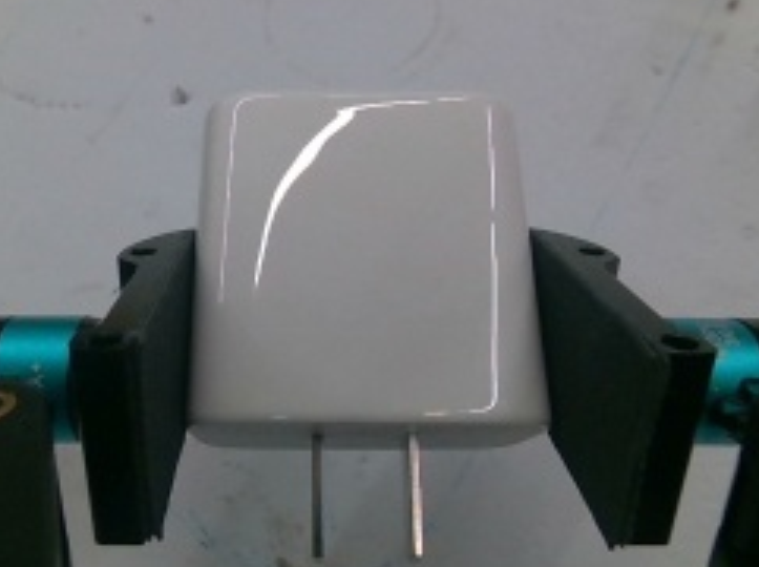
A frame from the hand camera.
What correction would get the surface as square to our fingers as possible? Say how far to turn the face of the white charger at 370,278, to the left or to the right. turn it right by 5 deg
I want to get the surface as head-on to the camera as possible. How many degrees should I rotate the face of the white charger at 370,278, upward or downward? turn it down by 19 deg
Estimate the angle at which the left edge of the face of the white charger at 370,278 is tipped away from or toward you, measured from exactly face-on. toward by 2 deg
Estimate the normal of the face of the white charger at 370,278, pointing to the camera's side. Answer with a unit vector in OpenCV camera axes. x=0.04, y=-0.32, z=-0.95
